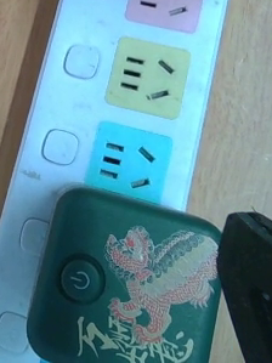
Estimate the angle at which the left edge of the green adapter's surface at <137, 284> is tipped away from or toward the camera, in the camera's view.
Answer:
8 deg toward
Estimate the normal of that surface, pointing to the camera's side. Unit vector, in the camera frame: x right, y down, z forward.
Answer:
x=0.14, y=0.01, z=-0.99
